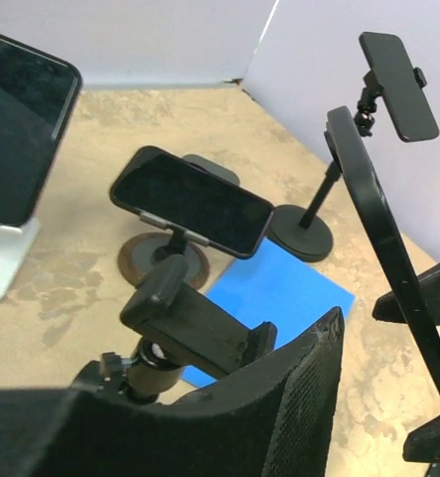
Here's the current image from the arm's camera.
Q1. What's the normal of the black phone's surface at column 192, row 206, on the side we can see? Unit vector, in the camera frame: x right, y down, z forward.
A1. (0.13, -0.29, -0.95)

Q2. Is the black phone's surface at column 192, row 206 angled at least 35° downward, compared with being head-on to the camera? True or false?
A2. False.

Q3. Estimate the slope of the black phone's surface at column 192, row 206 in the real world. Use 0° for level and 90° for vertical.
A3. 30°.

